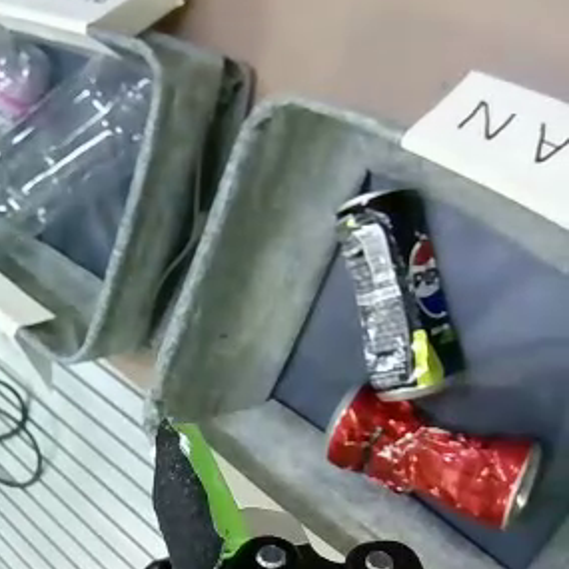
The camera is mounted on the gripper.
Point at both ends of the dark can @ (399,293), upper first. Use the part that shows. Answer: (371,192) and (422,395)
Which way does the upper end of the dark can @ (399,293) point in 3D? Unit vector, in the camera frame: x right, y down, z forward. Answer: [-0.26, -0.96, 0.06]
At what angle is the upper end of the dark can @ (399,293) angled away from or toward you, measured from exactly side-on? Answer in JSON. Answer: {"direction": "away", "degrees": 1}
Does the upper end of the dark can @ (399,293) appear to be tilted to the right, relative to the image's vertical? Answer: no
